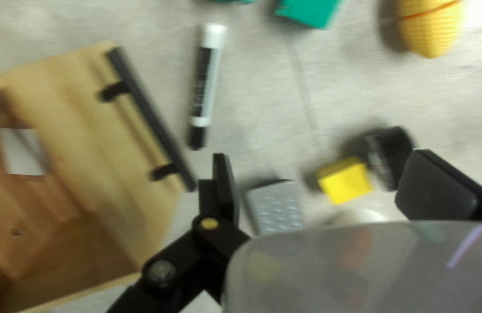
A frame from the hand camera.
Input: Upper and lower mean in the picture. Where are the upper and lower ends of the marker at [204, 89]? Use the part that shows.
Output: [214, 23] and [196, 150]
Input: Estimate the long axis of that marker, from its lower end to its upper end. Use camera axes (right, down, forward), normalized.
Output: [0.19, -0.88, -0.43]
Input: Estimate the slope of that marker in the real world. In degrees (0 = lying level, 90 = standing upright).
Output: 1°
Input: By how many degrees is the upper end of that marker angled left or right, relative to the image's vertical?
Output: right by 8°
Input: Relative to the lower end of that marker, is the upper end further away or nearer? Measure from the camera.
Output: nearer
